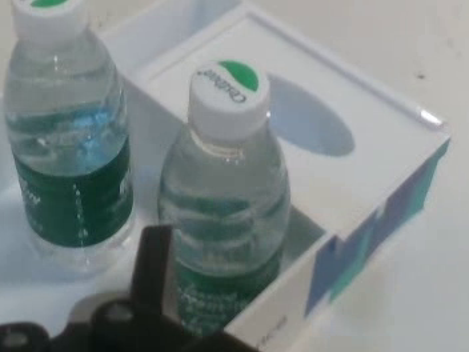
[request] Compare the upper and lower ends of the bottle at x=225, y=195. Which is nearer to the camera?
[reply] Upper
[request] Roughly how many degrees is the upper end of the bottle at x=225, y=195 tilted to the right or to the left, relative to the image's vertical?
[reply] Right by 1 degree
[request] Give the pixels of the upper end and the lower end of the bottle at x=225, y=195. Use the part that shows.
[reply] x=228, y=61 and x=222, y=335
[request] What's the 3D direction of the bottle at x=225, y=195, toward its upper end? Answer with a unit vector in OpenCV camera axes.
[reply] [0.02, -0.78, -0.62]
